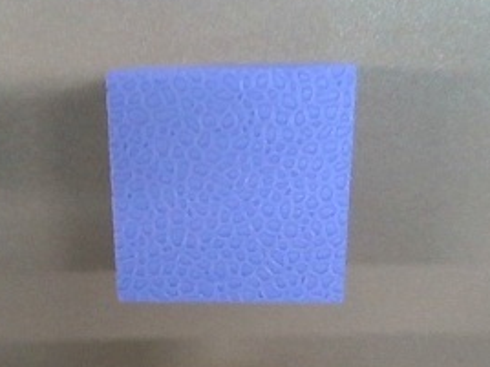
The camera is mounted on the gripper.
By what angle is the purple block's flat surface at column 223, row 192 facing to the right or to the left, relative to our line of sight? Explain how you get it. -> Normal (right, down, forward): x=-0.03, y=0.16, z=-0.99
Result: 3° left
